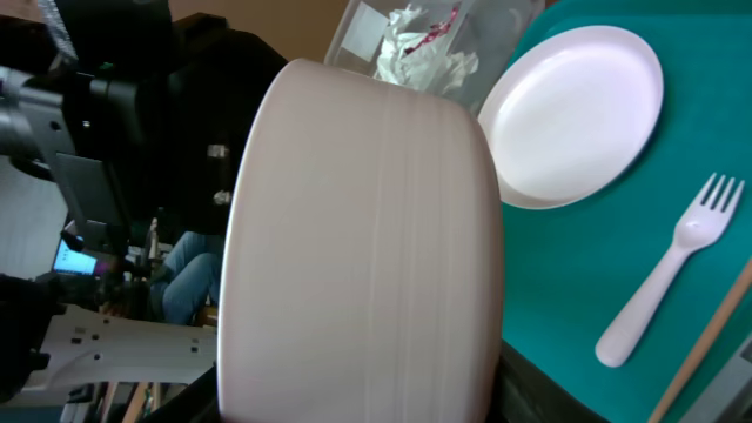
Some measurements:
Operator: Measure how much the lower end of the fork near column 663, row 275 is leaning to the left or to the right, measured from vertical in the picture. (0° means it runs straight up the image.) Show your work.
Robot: Ends: lower column 602, row 363; upper column 732, row 177
Result: left by 35°
